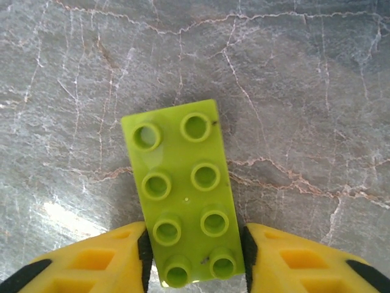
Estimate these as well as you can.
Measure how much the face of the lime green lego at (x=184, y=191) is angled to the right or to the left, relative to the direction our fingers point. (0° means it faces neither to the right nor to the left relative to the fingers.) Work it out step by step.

Normal (right, down, forward): x=0.03, y=0.17, z=-0.99
Fingers: x=0.01, y=-0.44, z=0.90
Result: To the right by 2 deg.

